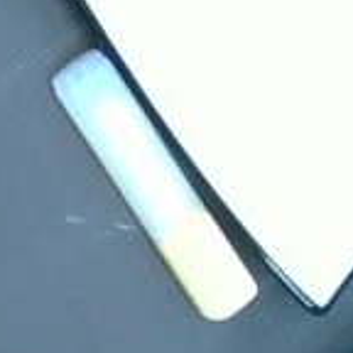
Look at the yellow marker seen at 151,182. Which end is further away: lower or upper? The lower end
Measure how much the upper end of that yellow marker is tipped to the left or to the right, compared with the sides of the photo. 33 degrees to the left
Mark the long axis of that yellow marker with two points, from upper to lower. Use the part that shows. 71,62 and 237,313
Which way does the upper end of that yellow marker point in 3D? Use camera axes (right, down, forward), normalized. x=-0.45, y=-0.80, z=-0.39
